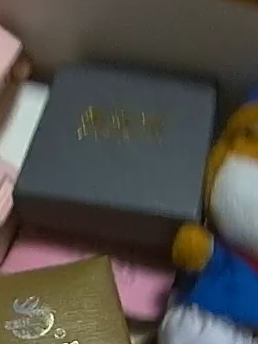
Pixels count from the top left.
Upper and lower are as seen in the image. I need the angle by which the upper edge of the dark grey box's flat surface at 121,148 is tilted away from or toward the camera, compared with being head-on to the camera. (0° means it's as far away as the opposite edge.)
away from the camera by 37 degrees
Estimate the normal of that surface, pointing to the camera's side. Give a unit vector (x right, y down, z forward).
[-0.08, -0.56, -0.82]
